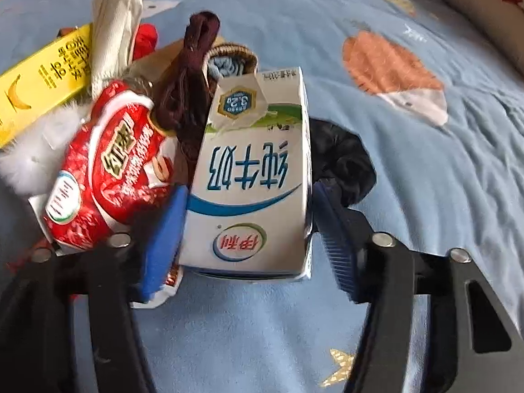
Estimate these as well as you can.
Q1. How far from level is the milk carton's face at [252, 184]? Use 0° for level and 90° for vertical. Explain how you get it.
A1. Normal (right, down, forward): [-0.16, -0.42, -0.89]
Up: [0.15, -0.47, -0.87]
Result: 18°

